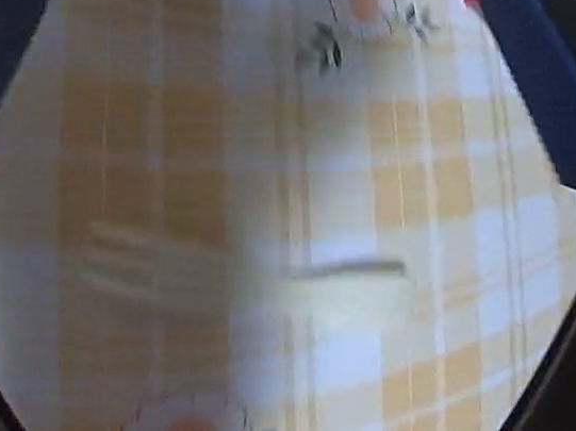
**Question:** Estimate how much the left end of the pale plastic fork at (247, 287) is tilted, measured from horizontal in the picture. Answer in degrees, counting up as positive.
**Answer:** 6

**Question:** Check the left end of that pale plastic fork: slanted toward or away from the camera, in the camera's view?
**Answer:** toward the camera

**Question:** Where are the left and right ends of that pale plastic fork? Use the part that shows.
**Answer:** (82, 259) and (414, 293)

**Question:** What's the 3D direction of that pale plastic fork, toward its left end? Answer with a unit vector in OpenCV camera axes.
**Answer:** [-0.81, -0.14, -0.56]

